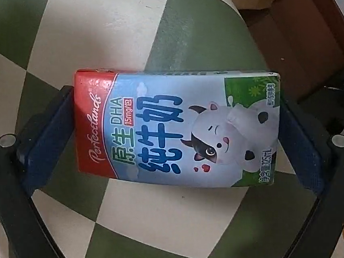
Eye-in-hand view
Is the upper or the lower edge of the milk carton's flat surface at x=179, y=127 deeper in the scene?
the lower edge
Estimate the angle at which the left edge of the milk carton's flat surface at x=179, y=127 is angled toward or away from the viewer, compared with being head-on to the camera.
6° away from the viewer
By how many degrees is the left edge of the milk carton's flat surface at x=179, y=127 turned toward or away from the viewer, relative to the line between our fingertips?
7° away from the viewer
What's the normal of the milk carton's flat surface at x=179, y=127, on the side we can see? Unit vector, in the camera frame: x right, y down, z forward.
(-0.13, 0.27, -0.95)
